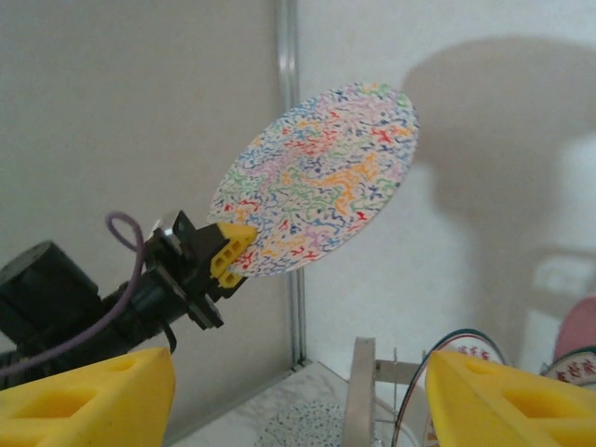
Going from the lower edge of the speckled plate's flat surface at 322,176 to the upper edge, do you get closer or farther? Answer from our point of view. Farther
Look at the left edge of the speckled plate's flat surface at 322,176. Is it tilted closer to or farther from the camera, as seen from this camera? Farther
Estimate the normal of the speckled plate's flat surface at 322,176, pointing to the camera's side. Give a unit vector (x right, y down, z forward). x=-0.55, y=-0.56, z=-0.62
